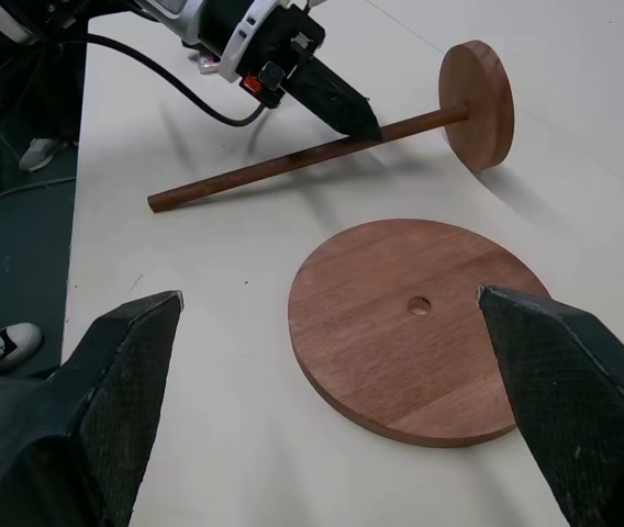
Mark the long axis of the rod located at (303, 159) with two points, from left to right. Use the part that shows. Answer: (149, 205) and (468, 111)
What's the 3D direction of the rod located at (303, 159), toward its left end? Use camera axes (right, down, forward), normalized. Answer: x=-0.96, y=0.28, z=-0.05
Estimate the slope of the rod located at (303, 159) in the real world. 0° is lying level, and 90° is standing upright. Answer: 8°.
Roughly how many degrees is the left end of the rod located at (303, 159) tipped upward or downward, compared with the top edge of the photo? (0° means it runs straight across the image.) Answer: 16° down.
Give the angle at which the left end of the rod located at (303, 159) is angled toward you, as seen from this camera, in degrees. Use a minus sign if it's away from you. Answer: 6
